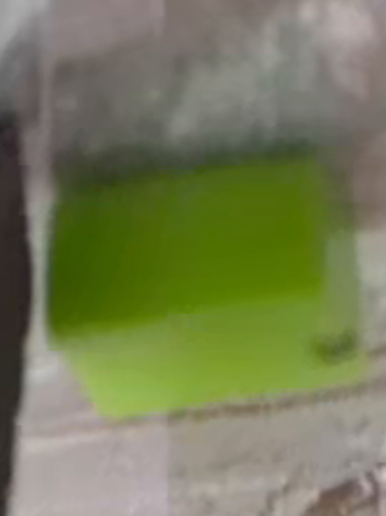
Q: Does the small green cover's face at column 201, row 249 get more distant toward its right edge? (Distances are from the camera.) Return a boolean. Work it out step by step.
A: Normal (right, down, forward): (-0.18, -0.08, -0.98)
Result: false
